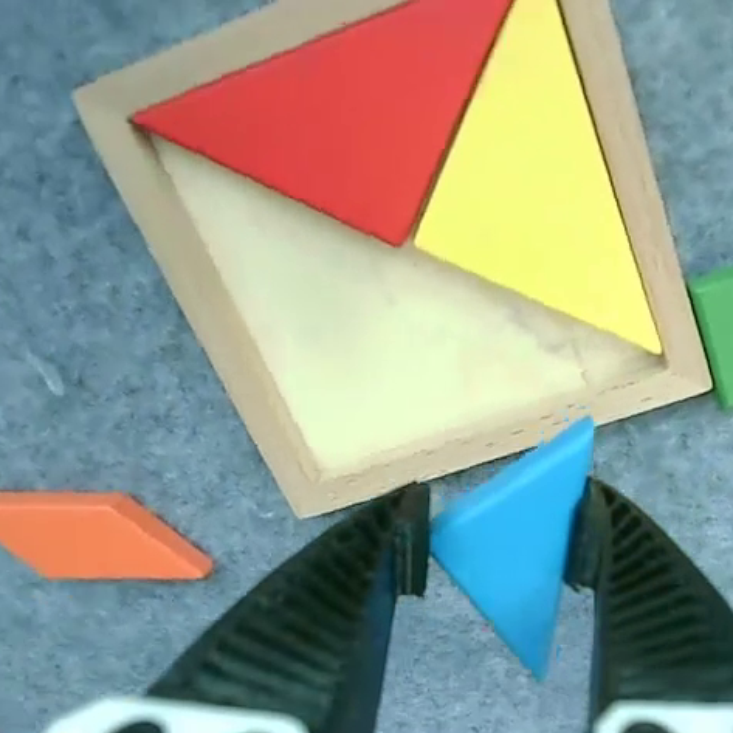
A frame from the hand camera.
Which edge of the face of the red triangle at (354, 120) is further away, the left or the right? Left.
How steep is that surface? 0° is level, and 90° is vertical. 1 degree.
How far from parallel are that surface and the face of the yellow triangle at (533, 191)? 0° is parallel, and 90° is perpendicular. 2 degrees.
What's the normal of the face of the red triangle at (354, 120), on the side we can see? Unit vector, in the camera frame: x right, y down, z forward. x=-0.21, y=0.33, z=-0.92
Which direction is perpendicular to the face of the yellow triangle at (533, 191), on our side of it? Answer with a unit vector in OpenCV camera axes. x=-0.18, y=0.35, z=-0.92
